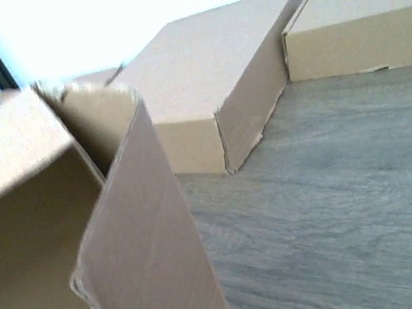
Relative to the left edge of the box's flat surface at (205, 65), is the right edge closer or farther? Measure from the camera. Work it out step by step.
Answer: Normal (right, down, forward): x=-0.29, y=-0.78, z=-0.55
Result: closer
